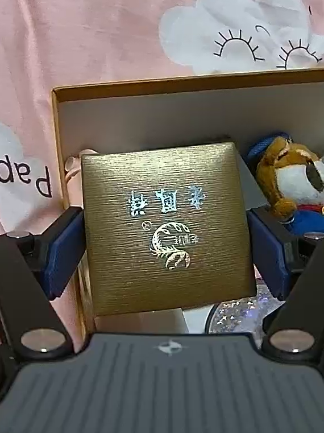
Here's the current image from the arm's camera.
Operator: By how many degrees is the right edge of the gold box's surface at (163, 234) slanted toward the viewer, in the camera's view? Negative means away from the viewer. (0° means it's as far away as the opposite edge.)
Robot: -2
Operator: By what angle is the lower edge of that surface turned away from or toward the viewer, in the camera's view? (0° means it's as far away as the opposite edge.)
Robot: toward by 3 degrees
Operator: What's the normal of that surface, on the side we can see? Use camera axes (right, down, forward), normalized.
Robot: x=0.03, y=-0.10, z=-0.99
